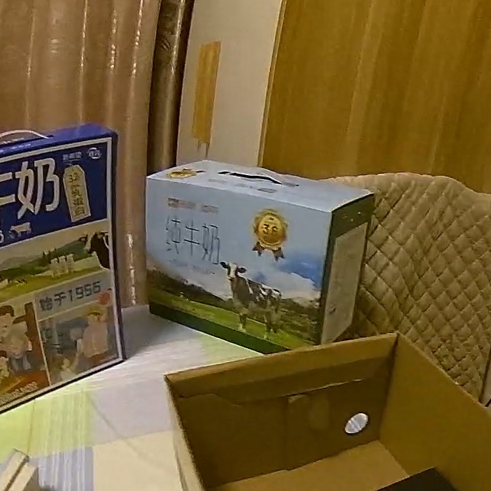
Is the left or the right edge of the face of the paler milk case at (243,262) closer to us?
right
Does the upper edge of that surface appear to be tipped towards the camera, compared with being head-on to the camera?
yes
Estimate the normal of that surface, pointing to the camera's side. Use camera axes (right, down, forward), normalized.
[-0.56, 0.24, -0.79]
